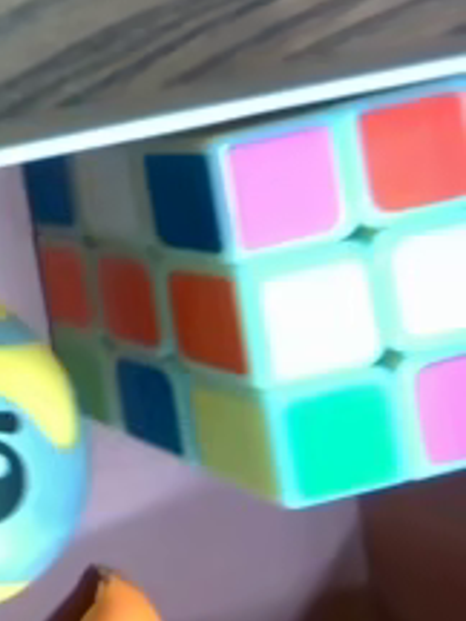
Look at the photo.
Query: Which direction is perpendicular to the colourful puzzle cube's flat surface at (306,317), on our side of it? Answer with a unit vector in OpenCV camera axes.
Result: x=0.56, y=0.09, z=-0.83
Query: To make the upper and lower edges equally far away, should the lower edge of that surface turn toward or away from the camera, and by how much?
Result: turn it 7 degrees toward the camera
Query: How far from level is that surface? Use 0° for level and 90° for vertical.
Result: 3 degrees
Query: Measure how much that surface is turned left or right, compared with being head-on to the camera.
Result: 37 degrees right
